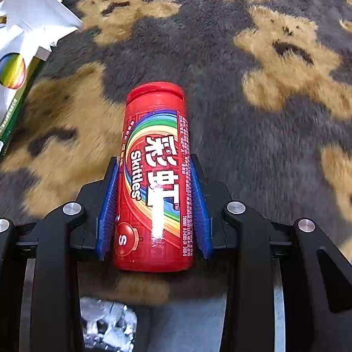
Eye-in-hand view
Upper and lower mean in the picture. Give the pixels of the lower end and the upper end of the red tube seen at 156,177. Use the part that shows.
151,272 and 159,81
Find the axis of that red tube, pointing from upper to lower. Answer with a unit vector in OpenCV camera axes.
(0.00, 0.96, -0.29)
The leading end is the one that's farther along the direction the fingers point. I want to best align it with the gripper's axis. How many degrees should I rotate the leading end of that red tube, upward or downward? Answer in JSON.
{"turn": "down", "degrees": 42}
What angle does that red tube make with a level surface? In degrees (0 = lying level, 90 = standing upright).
4 degrees
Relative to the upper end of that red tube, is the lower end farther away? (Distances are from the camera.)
No
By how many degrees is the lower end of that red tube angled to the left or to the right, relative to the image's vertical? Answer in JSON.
{"direction": "left", "degrees": 2}
